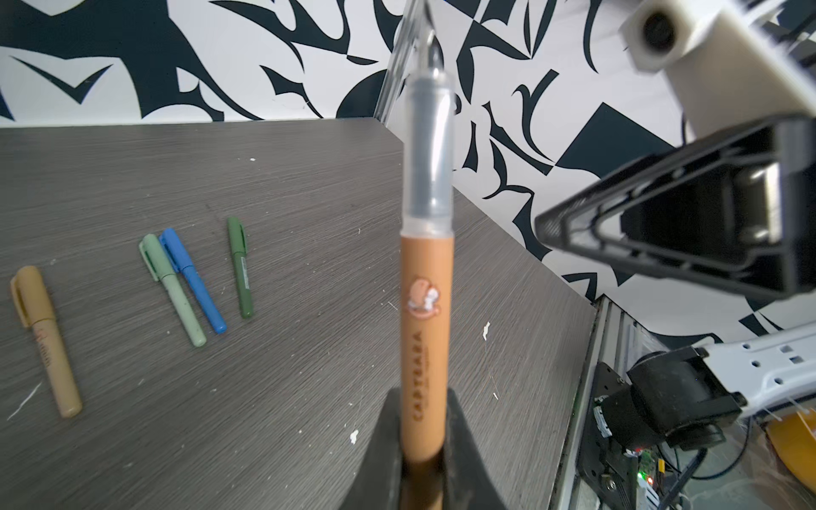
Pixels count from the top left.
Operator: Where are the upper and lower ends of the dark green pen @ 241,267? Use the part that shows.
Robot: 234,216 and 247,318
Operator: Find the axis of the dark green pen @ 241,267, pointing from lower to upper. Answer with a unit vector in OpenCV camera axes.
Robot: (-0.41, -0.76, 0.51)
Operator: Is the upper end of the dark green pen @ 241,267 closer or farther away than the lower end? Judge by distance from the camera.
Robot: Farther away.
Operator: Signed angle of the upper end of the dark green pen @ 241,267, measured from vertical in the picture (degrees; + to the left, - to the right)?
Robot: 7
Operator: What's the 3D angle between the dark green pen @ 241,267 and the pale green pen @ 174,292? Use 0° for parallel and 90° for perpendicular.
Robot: 20 deg.
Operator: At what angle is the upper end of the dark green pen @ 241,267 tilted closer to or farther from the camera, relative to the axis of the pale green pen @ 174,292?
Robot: Farther from the camera by 3 deg.
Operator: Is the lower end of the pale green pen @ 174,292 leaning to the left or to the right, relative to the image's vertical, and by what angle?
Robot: To the right by 29 deg.
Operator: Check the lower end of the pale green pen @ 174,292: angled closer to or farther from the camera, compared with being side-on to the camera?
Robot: Closer to the camera.
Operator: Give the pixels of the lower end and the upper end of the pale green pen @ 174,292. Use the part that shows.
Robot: 203,345 and 143,235
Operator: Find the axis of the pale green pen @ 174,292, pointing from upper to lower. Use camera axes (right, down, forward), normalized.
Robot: (0.67, 0.67, -0.30)
